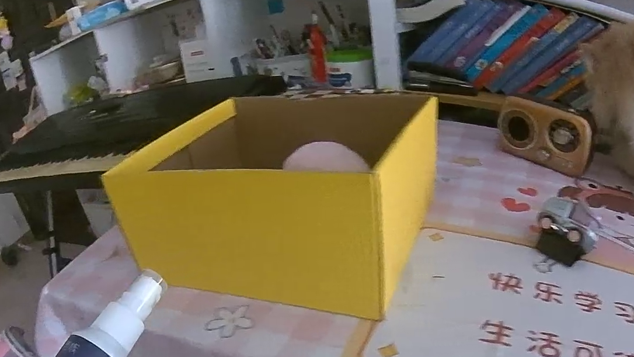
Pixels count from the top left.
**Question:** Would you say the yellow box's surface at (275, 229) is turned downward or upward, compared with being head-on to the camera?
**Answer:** downward

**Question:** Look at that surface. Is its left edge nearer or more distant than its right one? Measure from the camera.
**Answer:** more distant

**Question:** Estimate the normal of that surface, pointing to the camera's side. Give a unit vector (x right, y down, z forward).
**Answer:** x=-0.37, y=0.43, z=-0.82

